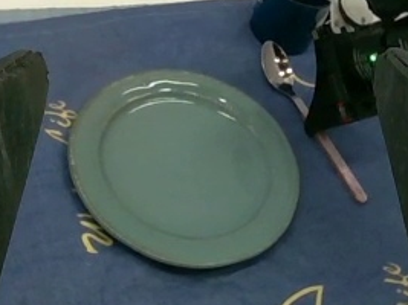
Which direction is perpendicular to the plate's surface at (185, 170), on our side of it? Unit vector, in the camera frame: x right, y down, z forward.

(0.26, -0.61, -0.75)

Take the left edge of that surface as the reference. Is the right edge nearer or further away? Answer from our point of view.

further away

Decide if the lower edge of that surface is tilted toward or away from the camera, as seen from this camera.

toward

